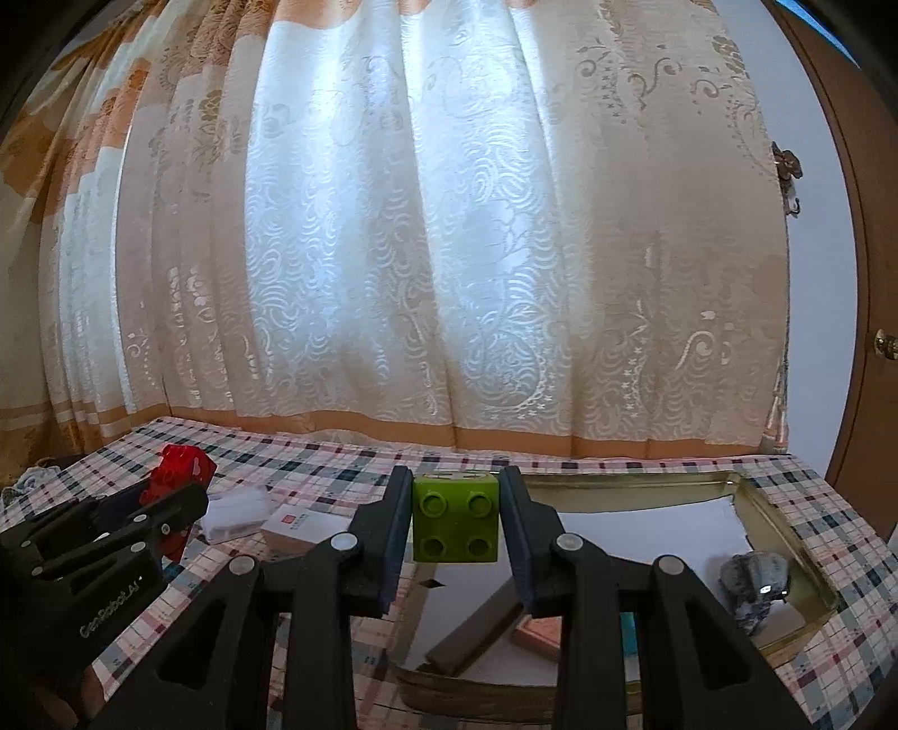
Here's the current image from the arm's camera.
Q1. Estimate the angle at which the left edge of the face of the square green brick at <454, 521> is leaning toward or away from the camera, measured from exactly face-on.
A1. away by 1 deg

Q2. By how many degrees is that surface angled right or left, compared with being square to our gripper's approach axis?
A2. left by 1 deg

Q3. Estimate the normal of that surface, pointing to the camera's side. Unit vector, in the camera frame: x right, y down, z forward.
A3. x=-0.03, y=-0.07, z=-1.00

